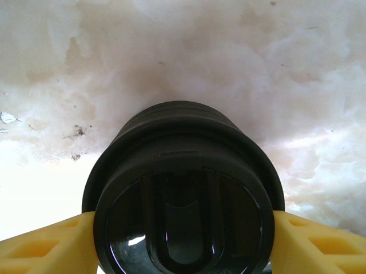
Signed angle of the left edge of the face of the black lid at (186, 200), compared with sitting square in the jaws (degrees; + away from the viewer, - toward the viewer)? -2
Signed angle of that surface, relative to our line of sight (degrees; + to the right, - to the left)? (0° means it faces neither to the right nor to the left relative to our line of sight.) 3
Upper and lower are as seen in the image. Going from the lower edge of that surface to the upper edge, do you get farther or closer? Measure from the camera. closer
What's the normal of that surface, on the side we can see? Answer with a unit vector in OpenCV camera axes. x=0.03, y=0.19, z=-0.98
